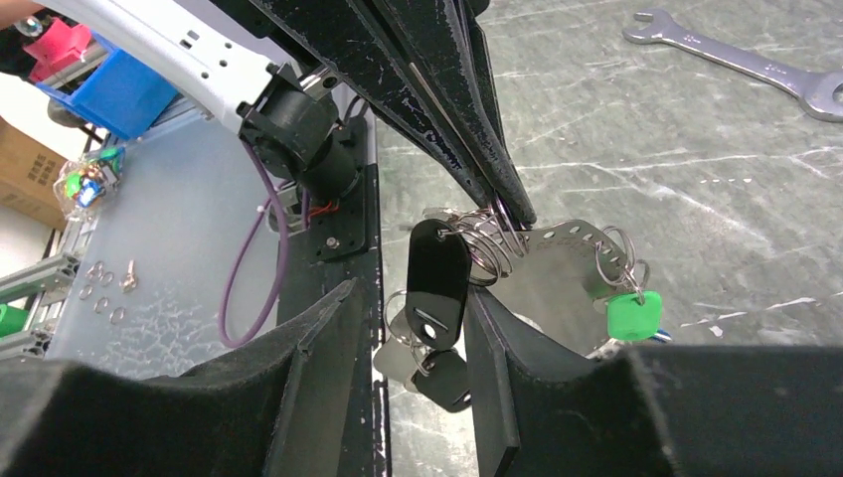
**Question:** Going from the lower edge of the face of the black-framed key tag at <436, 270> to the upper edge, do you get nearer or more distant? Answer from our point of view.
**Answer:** Nearer

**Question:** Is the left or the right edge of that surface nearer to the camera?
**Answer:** Right

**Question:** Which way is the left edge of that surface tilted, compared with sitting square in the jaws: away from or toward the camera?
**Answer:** Away

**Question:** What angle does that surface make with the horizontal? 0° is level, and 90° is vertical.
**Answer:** 45°

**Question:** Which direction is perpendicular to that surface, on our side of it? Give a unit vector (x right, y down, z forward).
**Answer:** x=-0.51, y=0.29, z=-0.81

